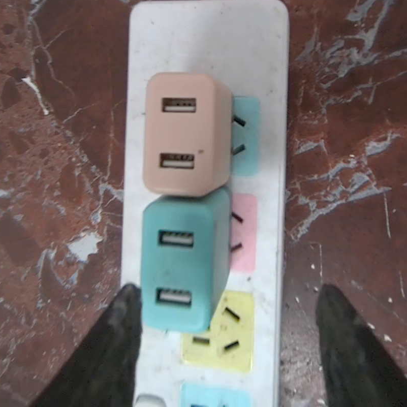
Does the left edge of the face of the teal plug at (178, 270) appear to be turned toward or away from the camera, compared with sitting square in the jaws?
Away.
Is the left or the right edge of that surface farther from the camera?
Left.
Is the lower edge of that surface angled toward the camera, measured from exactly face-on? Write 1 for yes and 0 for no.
0
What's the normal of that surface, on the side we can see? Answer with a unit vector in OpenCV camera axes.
[-0.20, 0.19, -0.96]
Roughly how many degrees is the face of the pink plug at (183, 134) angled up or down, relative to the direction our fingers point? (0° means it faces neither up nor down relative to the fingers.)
Up by 31°.
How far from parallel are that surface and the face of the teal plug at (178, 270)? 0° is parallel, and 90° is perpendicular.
1°.
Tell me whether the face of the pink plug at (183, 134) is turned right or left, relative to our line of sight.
Left.
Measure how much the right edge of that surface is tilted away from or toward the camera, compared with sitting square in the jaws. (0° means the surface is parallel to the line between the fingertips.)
Toward by 10°.
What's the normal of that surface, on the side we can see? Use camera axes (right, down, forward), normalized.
[-0.22, 0.19, -0.96]
